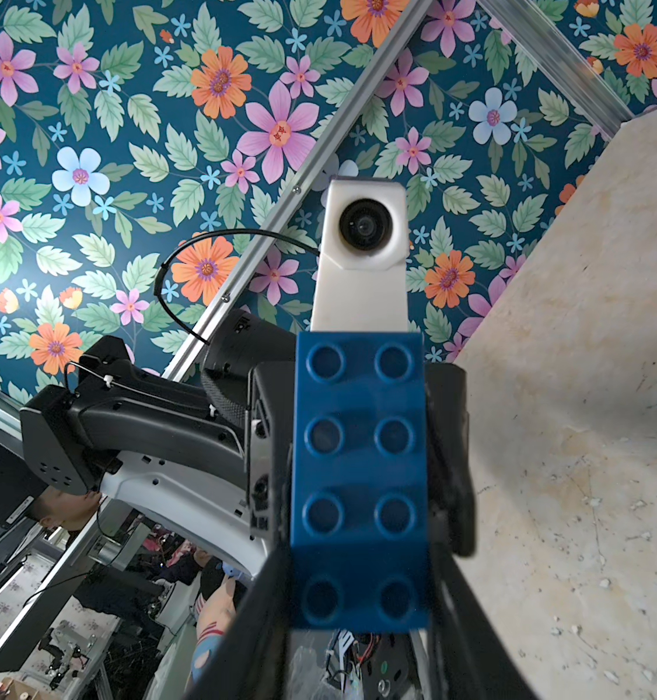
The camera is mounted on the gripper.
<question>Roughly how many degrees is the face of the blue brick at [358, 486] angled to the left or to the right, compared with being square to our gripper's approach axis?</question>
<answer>right by 1°</answer>
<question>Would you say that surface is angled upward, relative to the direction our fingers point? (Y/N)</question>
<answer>Y</answer>
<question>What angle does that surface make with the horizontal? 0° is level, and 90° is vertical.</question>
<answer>72°</answer>
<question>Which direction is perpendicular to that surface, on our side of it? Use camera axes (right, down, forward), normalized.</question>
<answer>(-0.04, -0.22, -0.98)</answer>
